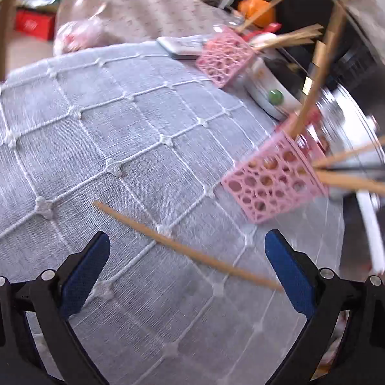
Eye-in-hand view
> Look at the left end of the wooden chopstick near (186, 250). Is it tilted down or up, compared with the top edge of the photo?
up
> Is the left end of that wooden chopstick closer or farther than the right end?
closer
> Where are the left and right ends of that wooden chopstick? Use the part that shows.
(93, 201) and (283, 288)
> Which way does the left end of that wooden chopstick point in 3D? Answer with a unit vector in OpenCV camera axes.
(-0.81, -0.49, -0.31)
